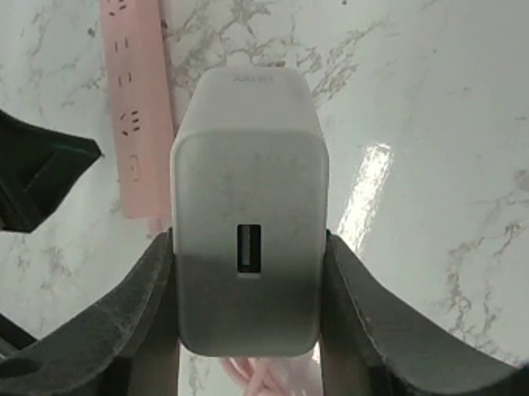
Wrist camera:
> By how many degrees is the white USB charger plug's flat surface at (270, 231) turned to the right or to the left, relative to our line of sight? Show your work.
Normal (right, down, forward): (0.01, 0.44, -0.90)
Result: To the right by 2 deg
